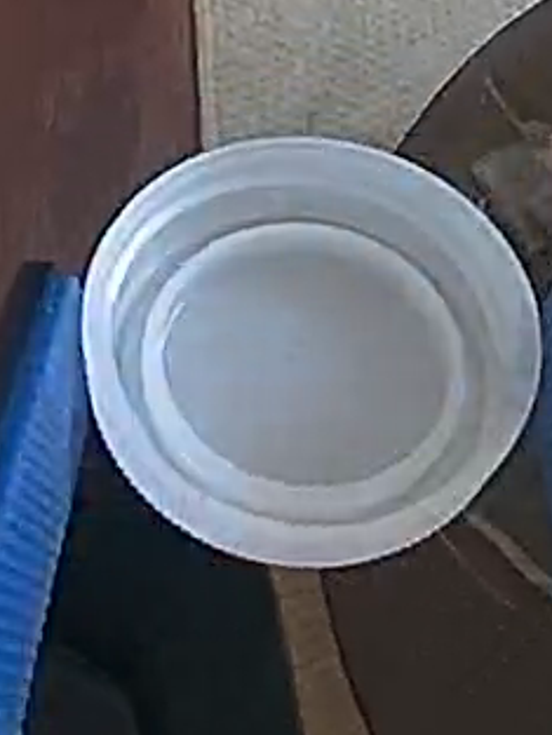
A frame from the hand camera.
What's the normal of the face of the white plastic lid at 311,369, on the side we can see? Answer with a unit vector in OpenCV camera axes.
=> [0.01, -0.33, -0.94]
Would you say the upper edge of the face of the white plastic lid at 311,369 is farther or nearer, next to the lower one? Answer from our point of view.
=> Farther
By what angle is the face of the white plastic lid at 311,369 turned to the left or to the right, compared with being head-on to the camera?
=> 2 deg right
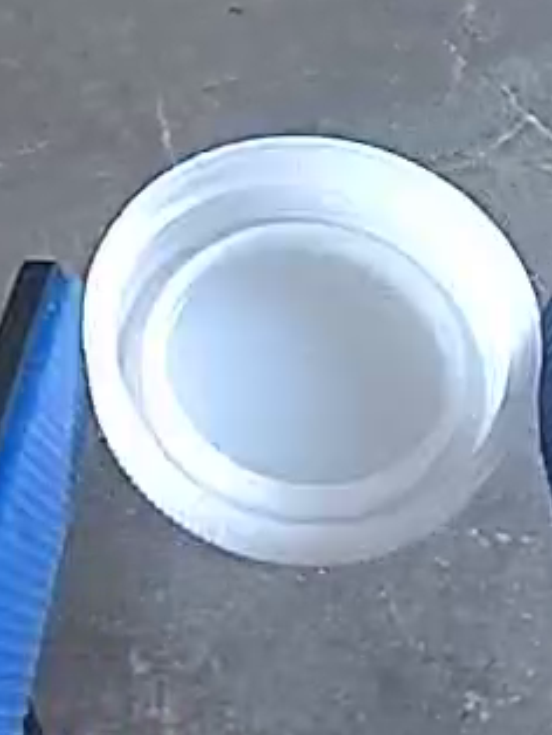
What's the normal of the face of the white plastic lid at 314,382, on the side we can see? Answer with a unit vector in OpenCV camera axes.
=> [0.04, -0.20, -0.98]
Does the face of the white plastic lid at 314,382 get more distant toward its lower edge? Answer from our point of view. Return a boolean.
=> False
